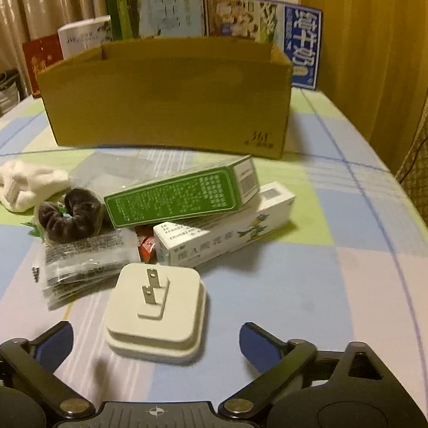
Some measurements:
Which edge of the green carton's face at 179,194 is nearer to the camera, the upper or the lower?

the upper edge

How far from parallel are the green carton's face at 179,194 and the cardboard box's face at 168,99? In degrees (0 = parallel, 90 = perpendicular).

25 degrees

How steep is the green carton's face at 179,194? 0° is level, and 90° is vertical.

67 degrees

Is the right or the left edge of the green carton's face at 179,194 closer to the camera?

the right edge

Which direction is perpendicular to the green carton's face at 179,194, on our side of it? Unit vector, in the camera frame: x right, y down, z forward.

[-0.24, 0.30, -0.92]

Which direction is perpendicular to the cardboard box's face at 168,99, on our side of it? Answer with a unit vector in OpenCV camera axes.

[-0.13, 0.67, -0.73]

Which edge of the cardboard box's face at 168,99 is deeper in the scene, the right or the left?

the left edge

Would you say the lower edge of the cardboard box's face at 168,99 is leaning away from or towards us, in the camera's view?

away from us

